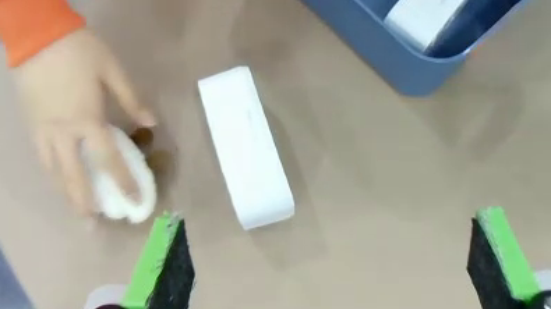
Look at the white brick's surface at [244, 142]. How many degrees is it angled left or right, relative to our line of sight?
5 degrees left
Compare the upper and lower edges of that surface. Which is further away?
the upper edge
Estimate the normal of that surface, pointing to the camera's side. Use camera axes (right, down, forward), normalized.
[-0.03, -0.28, -0.96]
